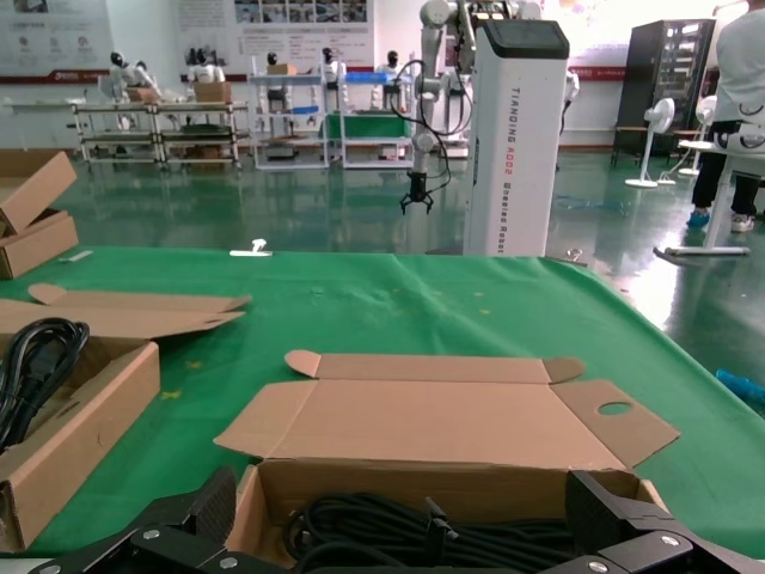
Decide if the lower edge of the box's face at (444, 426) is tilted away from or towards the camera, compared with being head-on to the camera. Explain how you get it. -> Normal (right, down, forward): (-0.01, -0.99, -0.16)
Result: Towards.
